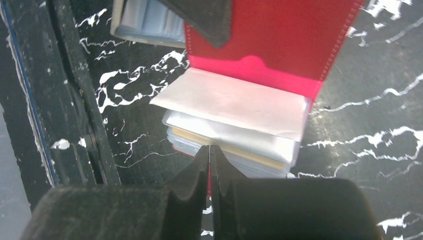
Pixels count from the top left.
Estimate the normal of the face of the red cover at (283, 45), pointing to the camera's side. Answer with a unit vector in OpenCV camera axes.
[-0.34, 0.66, -0.67]
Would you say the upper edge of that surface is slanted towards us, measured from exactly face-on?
Yep.
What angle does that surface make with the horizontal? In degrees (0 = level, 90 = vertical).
38 degrees.
